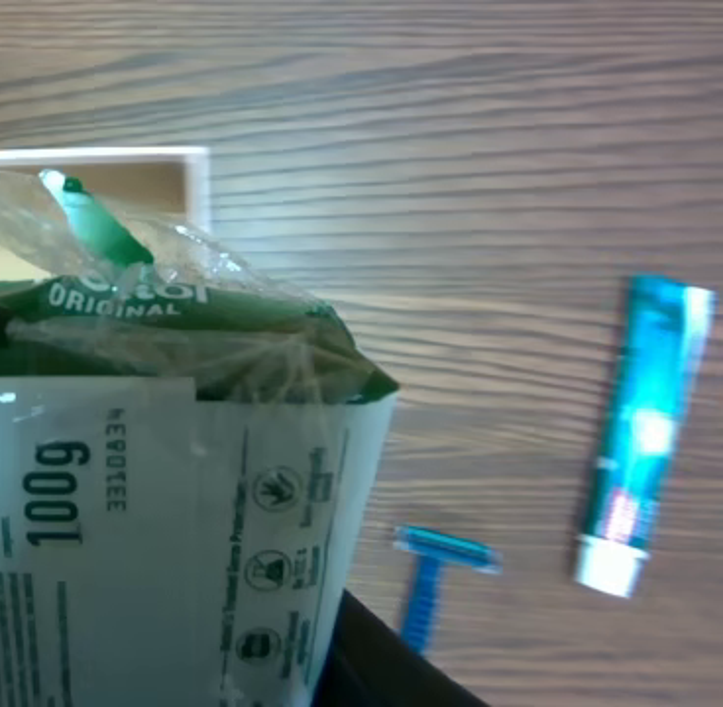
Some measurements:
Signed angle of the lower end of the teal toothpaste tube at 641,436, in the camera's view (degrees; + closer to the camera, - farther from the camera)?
7
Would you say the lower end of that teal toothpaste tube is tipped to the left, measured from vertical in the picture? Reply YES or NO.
YES
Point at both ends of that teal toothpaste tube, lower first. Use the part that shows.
604,591 and 679,277
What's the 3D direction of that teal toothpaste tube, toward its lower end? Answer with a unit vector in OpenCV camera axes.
[-0.23, 0.96, -0.15]
